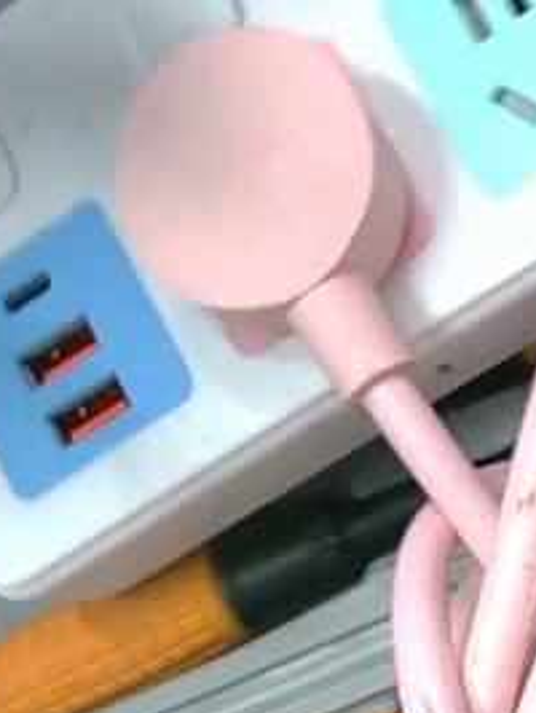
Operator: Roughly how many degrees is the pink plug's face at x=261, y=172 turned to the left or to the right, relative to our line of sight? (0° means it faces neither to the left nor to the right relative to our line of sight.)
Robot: 20° left
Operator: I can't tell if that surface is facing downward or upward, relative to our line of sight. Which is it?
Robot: Up
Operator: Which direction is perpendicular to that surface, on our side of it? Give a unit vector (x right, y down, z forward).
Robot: [-0.32, -0.21, -0.92]
